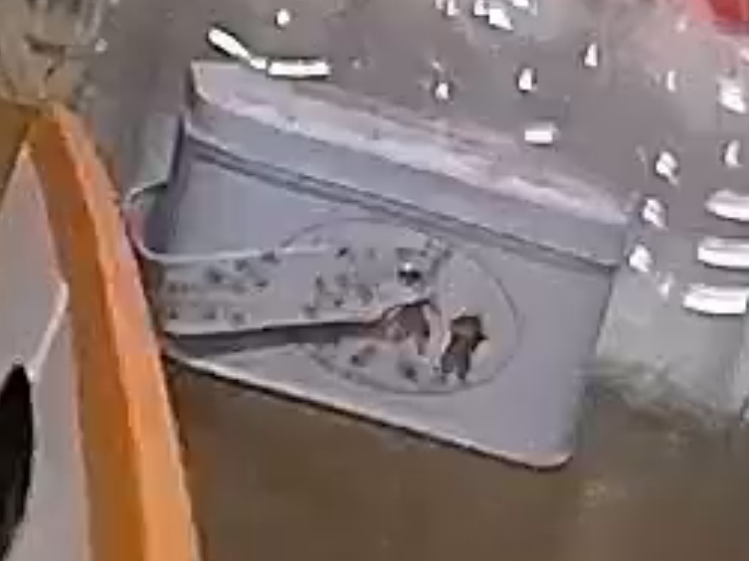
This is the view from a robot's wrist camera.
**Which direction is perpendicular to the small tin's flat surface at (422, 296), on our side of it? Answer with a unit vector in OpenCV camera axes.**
(0.19, 0.21, -0.96)

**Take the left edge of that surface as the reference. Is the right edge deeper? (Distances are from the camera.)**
yep

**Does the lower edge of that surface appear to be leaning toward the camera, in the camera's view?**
nope

